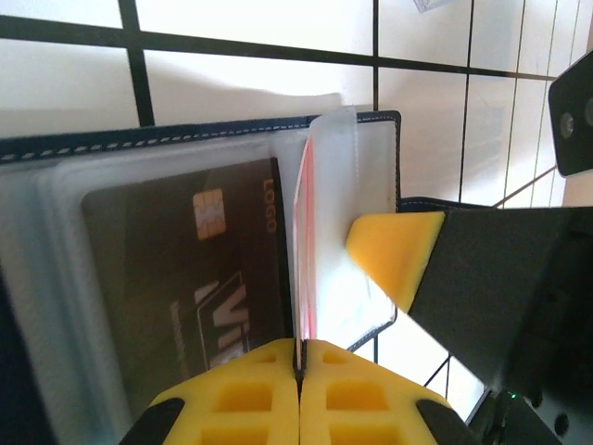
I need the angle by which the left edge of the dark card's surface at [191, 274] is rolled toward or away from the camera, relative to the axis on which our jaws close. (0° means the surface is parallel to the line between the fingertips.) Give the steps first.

Normal (right, down, forward): [0.71, 0.14, -0.69]
Line between the fingertips: [1.00, 0.00, 0.00]
Result: 46 degrees toward the camera

